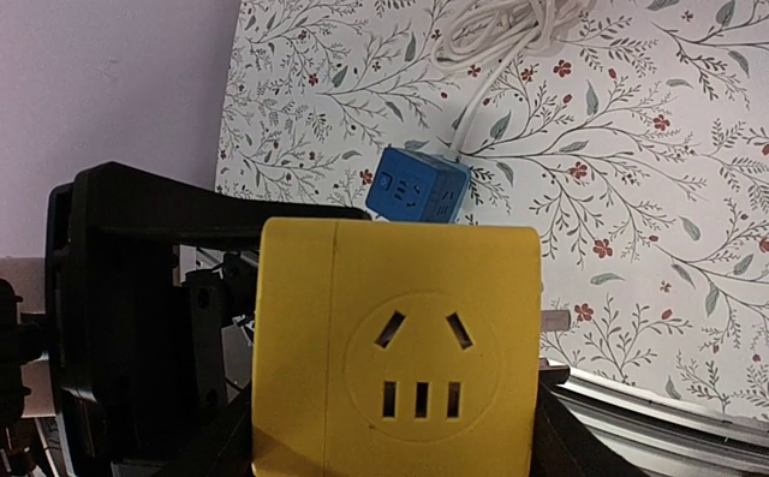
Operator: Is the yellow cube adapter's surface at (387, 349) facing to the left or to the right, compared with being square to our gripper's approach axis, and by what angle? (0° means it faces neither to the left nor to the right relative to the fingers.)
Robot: right by 2 deg
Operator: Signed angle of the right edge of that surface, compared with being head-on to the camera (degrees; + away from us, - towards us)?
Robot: 1
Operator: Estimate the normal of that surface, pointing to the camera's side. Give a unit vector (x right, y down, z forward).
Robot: (0.01, -0.14, -0.99)
